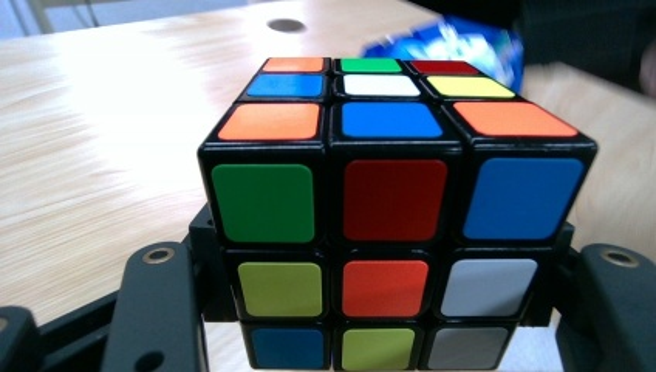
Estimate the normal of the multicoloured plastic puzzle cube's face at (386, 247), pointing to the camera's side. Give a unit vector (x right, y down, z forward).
(-0.01, 0.51, -0.86)

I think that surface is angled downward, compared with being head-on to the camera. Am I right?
Yes.

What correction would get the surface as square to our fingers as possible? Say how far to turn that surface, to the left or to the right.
Turn it 1 degree to the right.

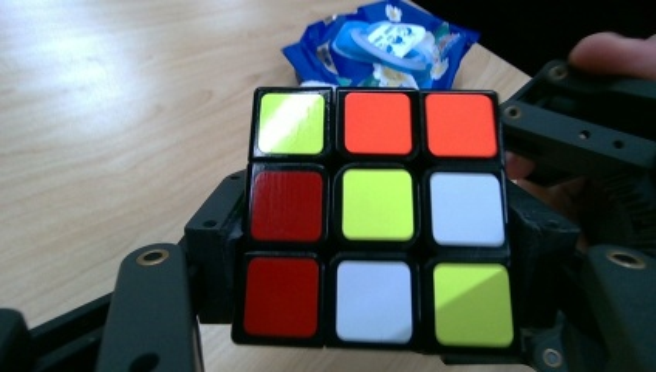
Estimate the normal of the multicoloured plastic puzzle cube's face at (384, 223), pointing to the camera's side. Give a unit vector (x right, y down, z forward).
(-0.07, -0.24, -0.97)

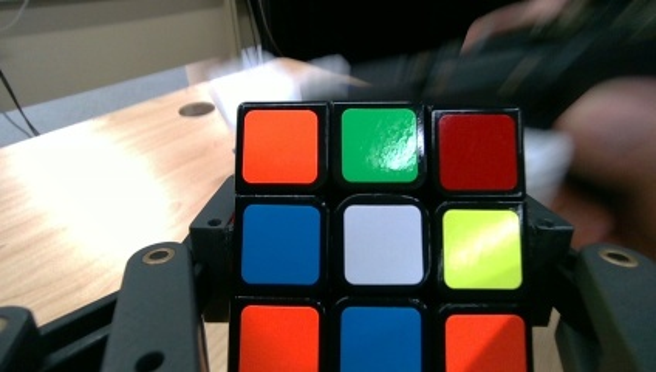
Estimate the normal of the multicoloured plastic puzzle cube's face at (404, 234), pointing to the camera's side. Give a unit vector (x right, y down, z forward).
(-0.08, -0.02, -1.00)

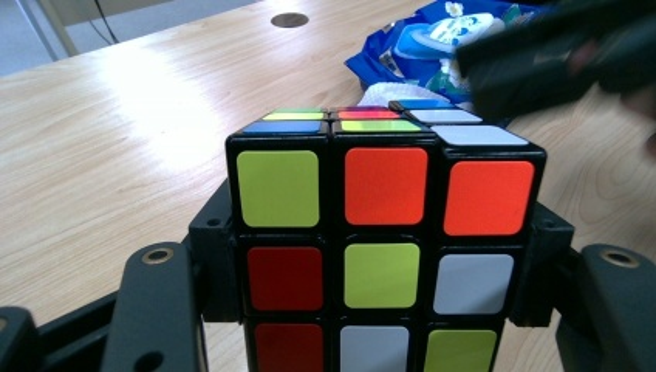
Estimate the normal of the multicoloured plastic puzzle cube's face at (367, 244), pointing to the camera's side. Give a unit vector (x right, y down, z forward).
(-0.05, 0.27, -0.96)

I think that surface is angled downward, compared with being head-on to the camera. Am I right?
Yes.

